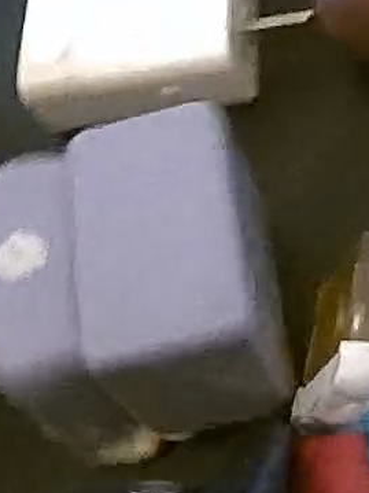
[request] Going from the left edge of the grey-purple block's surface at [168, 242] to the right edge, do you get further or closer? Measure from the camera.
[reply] closer
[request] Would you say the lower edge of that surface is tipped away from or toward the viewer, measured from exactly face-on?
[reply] toward
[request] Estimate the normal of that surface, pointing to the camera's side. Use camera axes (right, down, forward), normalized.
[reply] [-0.31, -0.28, -0.91]
